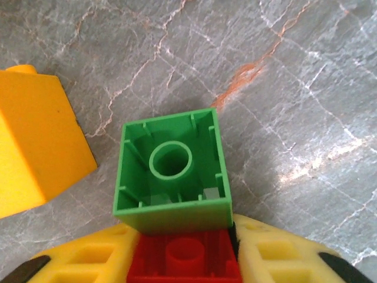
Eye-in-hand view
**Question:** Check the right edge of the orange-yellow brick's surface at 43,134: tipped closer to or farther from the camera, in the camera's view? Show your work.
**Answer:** Normal (right, down, forward): [0.94, -0.29, -0.19]
Result: farther

